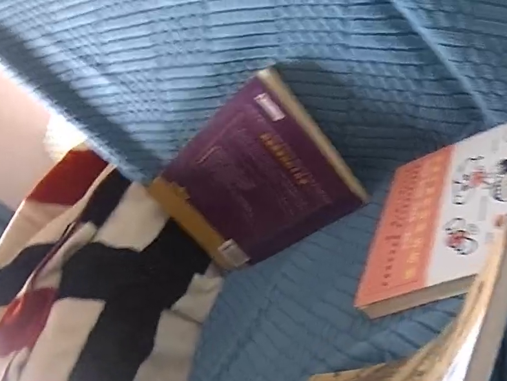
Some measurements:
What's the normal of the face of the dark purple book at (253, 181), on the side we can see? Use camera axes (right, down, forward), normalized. x=-0.53, y=0.49, z=-0.69
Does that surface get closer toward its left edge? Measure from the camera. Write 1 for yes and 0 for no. 0
